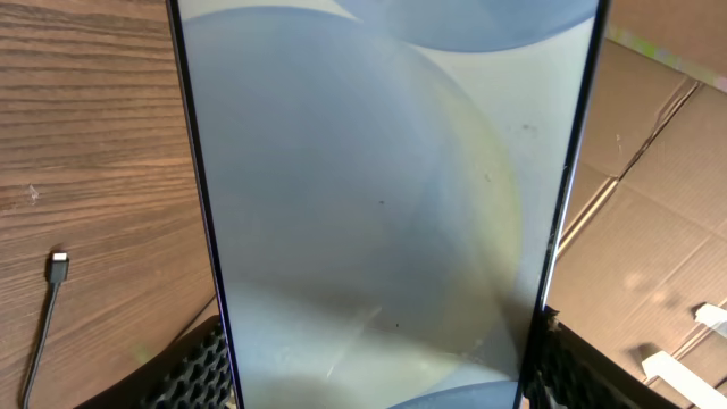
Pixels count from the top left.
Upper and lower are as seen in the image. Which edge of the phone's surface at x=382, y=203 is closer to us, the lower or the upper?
upper
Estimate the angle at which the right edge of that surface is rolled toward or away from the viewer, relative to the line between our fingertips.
0 degrees
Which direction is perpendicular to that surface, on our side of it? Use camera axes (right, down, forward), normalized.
[-0.01, 0.37, -0.93]
